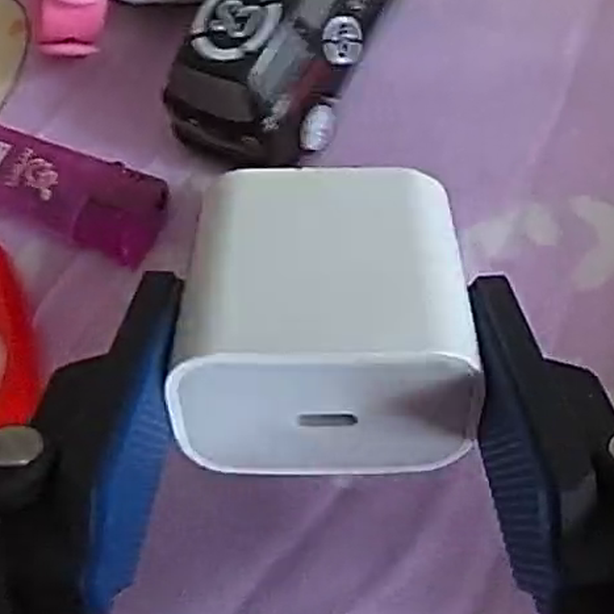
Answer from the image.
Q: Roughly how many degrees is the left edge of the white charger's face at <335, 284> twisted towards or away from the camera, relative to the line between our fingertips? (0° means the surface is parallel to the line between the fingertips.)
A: 1 degree away
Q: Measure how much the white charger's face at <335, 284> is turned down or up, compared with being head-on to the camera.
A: 44 degrees up
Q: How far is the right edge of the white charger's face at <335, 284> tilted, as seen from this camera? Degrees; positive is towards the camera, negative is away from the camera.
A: 0
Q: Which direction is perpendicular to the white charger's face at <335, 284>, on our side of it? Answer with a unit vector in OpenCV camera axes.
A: x=-0.03, y=-0.68, z=-0.74
